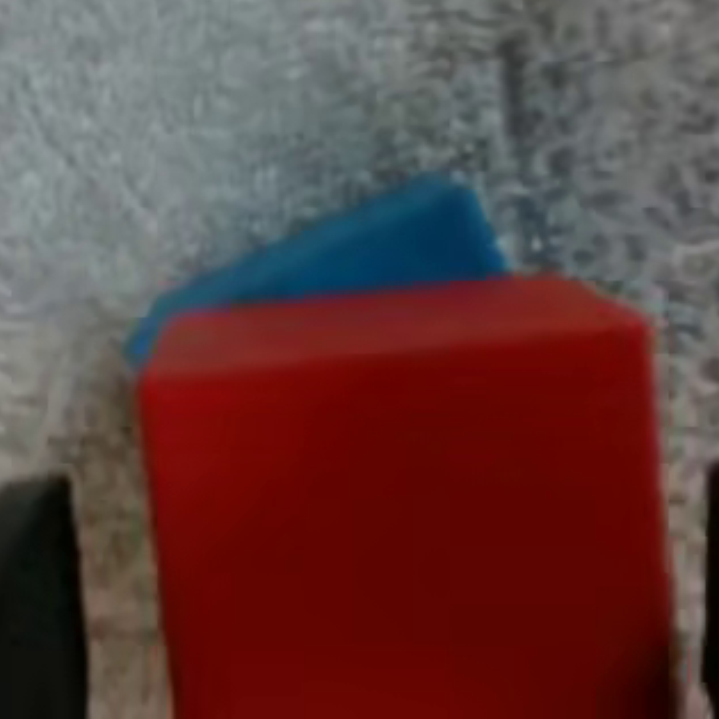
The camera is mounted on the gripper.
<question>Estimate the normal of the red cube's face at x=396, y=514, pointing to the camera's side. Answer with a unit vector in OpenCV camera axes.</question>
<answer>[0.06, 0.10, -0.99]</answer>
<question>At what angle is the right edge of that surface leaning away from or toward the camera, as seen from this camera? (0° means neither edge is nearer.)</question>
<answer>5° away from the camera.</answer>
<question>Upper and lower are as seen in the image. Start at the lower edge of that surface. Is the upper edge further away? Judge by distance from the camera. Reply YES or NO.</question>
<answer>NO</answer>
